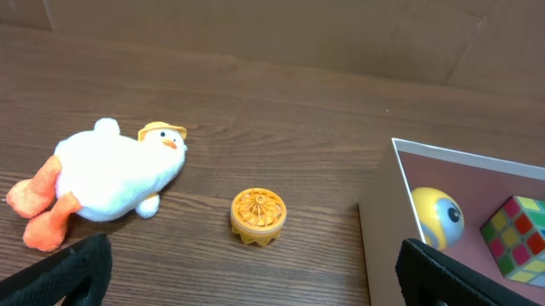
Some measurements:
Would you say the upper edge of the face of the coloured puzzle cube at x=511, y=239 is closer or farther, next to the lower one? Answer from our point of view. farther
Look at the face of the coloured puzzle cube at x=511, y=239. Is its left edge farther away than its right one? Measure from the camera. yes
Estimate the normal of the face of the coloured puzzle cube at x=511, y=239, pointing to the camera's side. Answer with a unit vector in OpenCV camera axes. x=-0.98, y=-0.18, z=0.00
